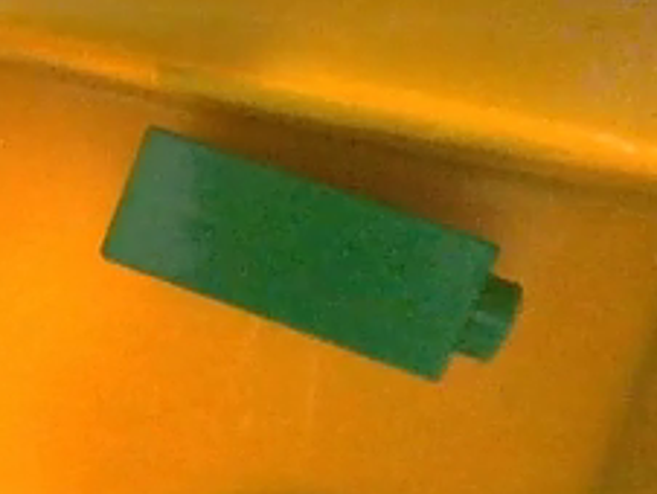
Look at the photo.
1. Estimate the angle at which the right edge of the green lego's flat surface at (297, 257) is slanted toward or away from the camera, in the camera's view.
0°.
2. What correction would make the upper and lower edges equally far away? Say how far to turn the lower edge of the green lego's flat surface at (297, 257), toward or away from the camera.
Turn it 4° toward the camera.
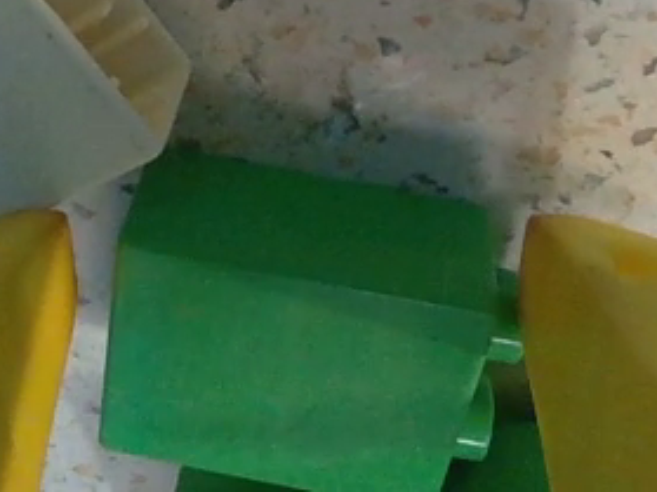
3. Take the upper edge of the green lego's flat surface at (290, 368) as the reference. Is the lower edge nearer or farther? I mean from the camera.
Farther.
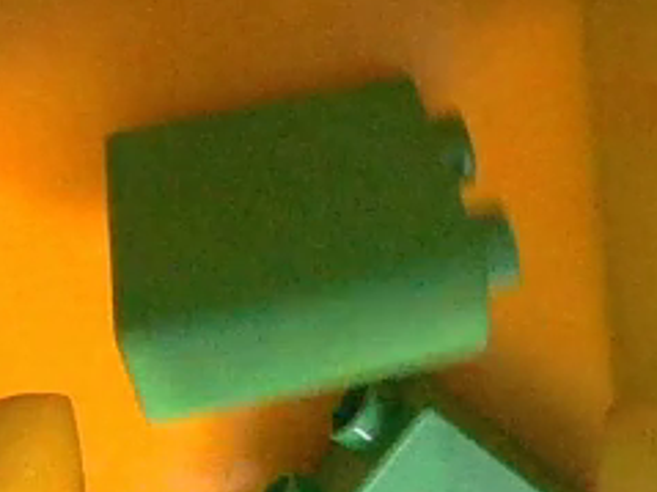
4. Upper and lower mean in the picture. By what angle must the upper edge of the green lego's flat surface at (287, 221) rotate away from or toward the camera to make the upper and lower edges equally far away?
Turn it 47° toward the camera.
